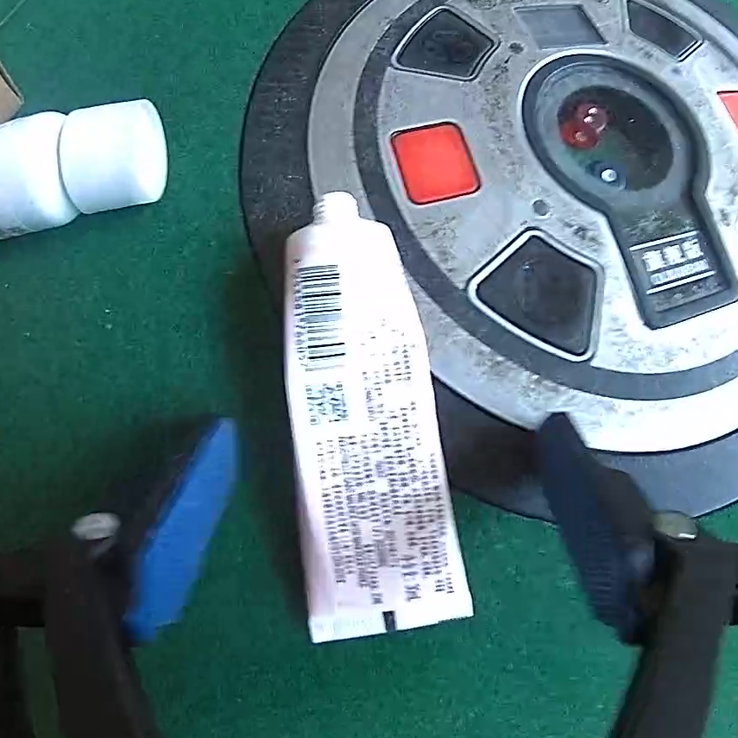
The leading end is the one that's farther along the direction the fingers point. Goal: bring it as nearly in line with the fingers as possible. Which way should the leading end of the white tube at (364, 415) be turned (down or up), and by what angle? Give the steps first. Ends: upper (337, 192); lower (396, 634)
Axis, lower to upper (right, down, forward): x=-0.13, y=-0.99, z=0.07
Fingers: x=0.02, y=-0.43, z=0.90
Result: Turn it down by 61 degrees.
